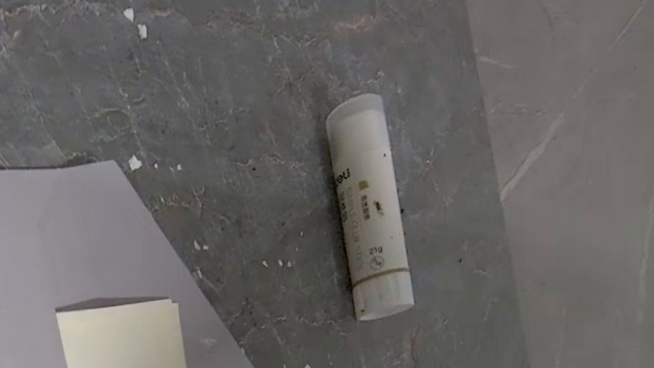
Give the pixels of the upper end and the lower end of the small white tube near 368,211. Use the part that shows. 352,98 and 384,317
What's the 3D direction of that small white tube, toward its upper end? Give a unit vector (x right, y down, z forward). [-0.22, -0.92, 0.33]
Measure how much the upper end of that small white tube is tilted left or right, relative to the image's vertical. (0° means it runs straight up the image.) Left by 8 deg
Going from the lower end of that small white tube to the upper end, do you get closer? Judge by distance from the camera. No
